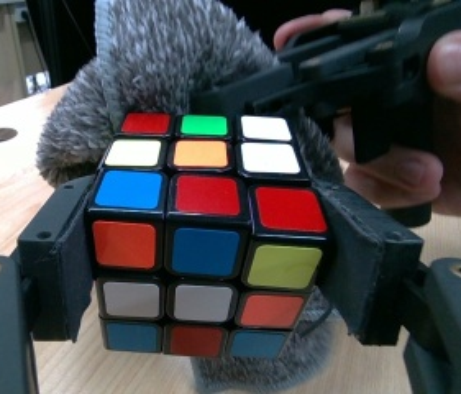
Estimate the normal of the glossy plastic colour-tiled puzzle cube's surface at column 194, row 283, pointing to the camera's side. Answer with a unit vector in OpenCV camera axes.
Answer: (0.07, 0.52, -0.85)
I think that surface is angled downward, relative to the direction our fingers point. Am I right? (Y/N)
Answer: Y
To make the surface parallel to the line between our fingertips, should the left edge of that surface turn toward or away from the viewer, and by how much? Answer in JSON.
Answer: {"turn": "toward", "degrees": 5}
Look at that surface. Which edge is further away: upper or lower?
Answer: The lower edge
